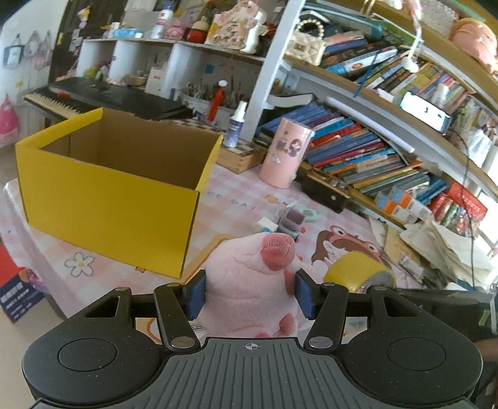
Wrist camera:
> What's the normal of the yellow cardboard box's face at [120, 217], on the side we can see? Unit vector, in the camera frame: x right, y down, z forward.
x=0.02, y=0.52, z=-0.85
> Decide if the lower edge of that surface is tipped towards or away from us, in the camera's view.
away
